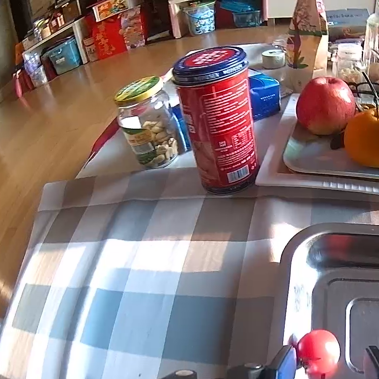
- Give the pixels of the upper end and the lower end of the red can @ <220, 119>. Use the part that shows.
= <210, 47> and <233, 192>
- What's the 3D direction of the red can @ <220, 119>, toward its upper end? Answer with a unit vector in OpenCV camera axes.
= (-0.27, -0.74, -0.62)
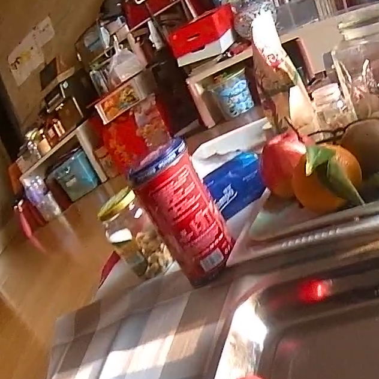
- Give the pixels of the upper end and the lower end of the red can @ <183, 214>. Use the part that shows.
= <152, 152> and <218, 275>
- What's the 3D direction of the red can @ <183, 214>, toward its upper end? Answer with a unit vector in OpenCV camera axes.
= (-0.48, -0.84, -0.28)
